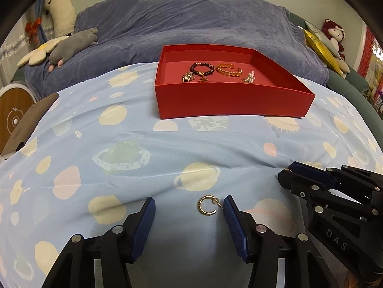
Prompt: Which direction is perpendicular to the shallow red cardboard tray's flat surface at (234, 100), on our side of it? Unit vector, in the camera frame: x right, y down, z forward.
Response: [0.12, 0.76, -0.64]

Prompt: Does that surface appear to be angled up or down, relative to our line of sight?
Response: Down.

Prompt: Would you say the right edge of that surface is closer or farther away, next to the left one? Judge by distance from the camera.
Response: Farther away.

